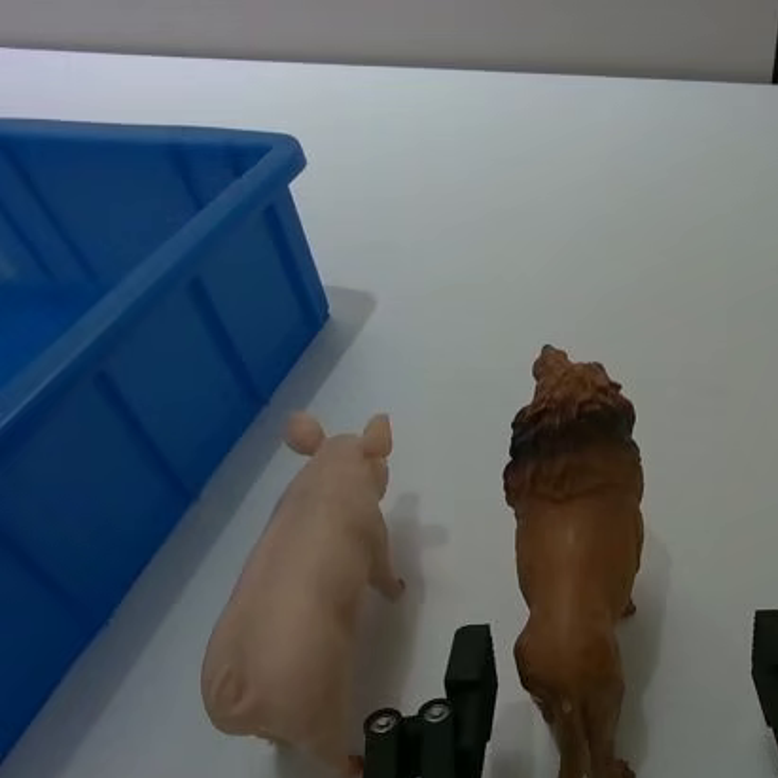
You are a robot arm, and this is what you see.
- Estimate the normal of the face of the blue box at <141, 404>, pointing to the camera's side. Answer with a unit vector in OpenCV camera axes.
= (0.92, 0.16, -0.36)
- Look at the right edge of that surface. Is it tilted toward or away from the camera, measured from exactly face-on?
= away from the camera
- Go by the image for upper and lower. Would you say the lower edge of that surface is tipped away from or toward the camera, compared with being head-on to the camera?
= away from the camera
